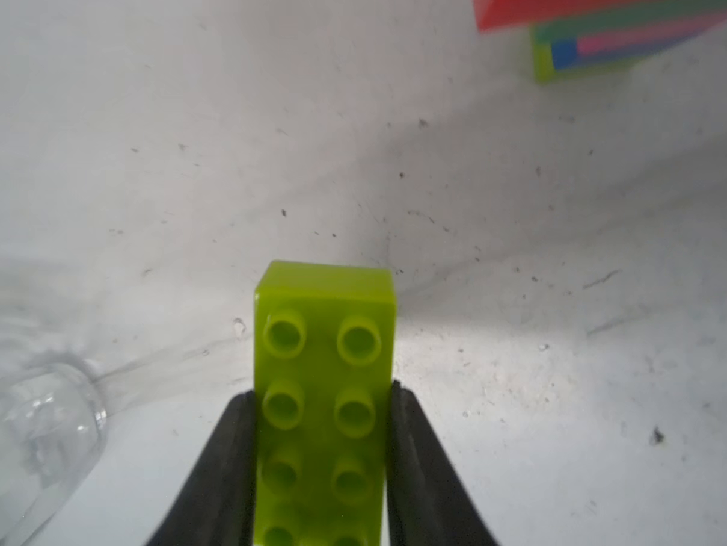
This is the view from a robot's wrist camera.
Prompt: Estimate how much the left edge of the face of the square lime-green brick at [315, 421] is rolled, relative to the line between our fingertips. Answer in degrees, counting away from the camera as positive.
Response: 2

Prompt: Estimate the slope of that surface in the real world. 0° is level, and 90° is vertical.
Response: 11°

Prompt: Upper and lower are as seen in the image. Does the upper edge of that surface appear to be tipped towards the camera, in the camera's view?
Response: yes

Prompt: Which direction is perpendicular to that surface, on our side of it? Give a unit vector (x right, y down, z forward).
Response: (0.06, 0.25, -0.97)

